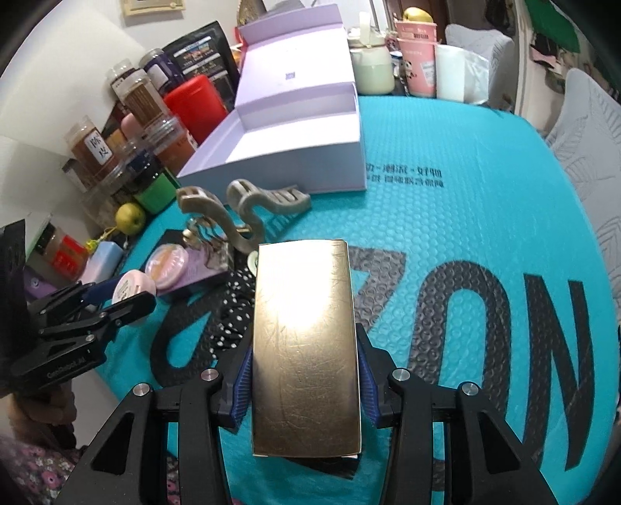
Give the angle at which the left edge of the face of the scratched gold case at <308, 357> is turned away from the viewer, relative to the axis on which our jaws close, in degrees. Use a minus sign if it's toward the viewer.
6
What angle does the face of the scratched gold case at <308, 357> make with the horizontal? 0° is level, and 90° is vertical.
10 degrees.
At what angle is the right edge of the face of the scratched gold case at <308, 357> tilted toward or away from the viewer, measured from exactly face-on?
5 degrees toward the viewer.
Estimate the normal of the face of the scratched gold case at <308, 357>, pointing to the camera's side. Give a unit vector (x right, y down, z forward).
[-0.08, -0.50, -0.86]
